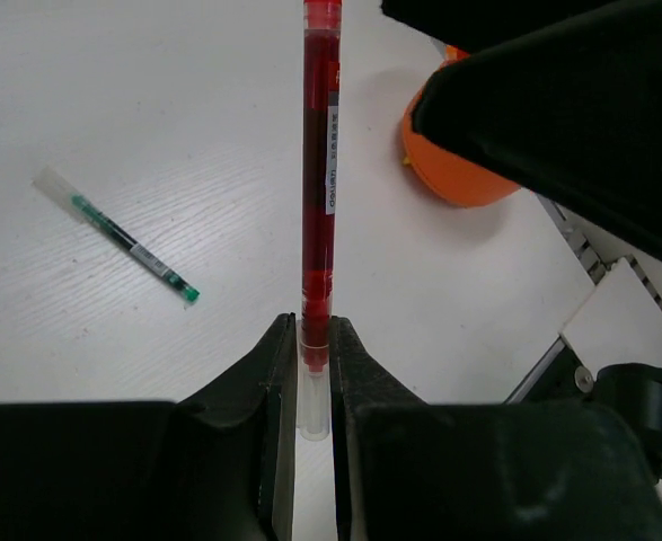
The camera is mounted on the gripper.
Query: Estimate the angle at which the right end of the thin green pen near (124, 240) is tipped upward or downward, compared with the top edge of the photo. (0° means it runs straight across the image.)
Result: Down by 38°.
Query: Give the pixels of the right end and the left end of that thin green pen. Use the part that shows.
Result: (197, 298) and (39, 173)
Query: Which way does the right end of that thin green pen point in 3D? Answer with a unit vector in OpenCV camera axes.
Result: x=0.77, y=0.63, z=0.10
